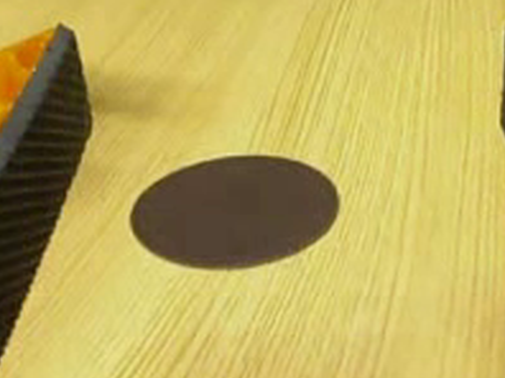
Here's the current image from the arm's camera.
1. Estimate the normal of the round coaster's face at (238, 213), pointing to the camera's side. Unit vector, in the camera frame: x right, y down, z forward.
(-0.18, -0.73, -0.66)
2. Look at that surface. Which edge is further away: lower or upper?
upper
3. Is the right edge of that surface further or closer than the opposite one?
closer
